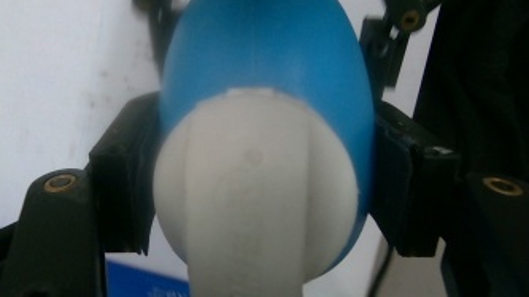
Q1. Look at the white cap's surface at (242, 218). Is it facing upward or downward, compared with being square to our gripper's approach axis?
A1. Up.

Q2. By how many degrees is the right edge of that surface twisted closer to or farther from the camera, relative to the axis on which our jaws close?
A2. Closer by 6 degrees.

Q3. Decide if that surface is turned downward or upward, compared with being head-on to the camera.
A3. Down.

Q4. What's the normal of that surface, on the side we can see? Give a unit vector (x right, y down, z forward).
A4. x=0.02, y=0.16, z=-0.99

